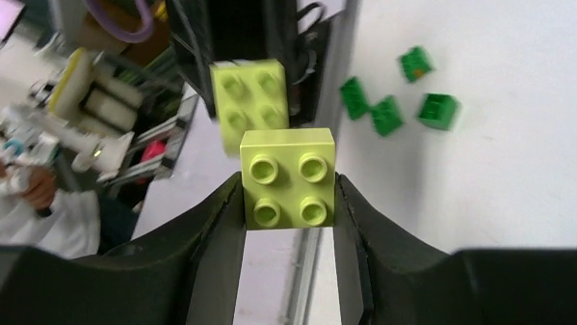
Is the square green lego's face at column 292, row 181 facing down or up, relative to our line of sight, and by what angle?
down by 24°
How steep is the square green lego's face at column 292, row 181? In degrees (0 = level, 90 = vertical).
66°
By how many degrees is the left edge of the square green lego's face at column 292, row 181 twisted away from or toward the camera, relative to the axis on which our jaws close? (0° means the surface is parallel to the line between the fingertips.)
toward the camera by 2°
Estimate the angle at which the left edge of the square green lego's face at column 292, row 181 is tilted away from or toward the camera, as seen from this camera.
0°
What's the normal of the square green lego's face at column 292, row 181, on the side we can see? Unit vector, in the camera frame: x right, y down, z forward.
(-0.02, 0.35, -0.94)
